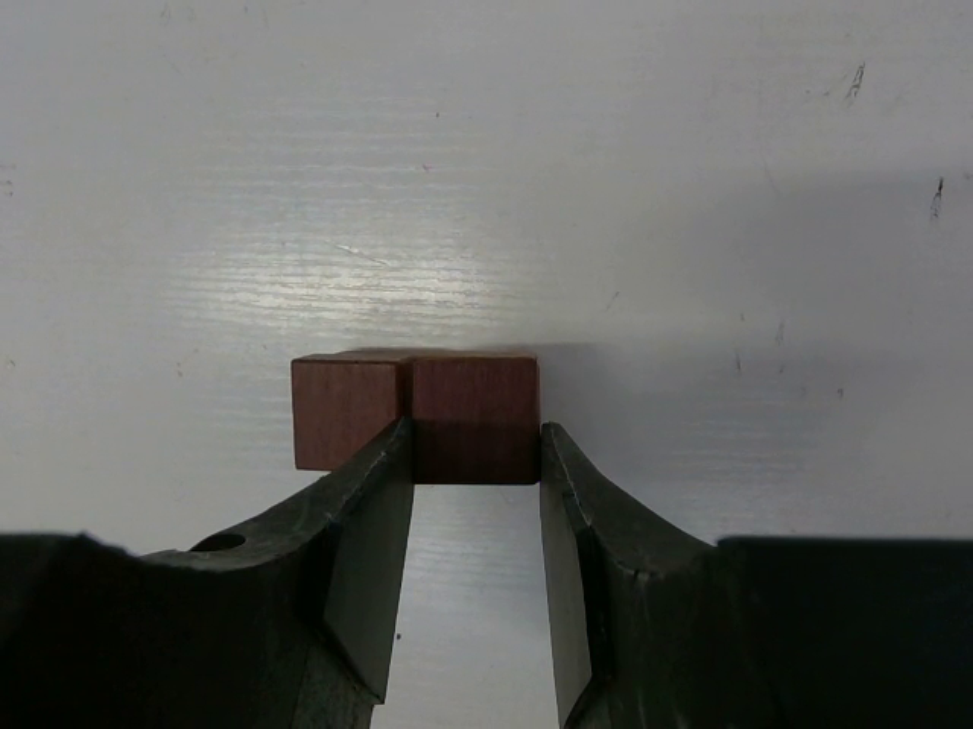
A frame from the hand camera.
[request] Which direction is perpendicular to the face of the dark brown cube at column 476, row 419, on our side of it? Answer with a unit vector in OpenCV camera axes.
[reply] x=-0.13, y=0.03, z=-0.99
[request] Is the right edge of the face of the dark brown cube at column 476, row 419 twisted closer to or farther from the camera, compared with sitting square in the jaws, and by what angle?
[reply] 6 degrees closer
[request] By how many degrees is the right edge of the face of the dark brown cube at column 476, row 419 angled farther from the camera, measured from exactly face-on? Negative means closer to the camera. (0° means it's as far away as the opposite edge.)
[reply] -9
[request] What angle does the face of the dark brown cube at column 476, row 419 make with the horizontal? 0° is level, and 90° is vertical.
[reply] 6 degrees
